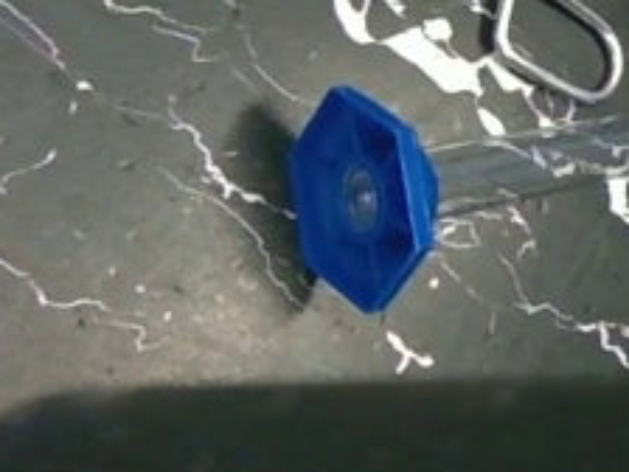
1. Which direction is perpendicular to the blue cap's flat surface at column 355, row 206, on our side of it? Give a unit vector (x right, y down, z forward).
[-0.83, 0.18, -0.54]
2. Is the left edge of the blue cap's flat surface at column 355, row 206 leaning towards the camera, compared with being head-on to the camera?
no
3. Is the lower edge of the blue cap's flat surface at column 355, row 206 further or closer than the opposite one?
further
